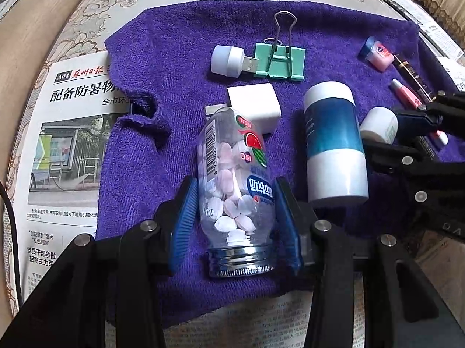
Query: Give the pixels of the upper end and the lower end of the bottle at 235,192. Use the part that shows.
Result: 227,107 and 244,276
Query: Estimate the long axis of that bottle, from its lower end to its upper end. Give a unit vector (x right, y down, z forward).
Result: x=-0.09, y=-0.96, z=0.28
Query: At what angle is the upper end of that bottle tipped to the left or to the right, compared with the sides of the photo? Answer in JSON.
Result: {"direction": "left", "degrees": 6}
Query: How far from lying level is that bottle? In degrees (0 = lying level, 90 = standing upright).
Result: 2 degrees
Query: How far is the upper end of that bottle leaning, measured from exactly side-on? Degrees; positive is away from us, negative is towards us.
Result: 13
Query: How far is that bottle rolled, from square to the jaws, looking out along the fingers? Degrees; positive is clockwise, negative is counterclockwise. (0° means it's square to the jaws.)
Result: -7
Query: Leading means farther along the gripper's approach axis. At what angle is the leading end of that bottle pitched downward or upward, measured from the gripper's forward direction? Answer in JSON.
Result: {"direction": "up", "degrees": 46}
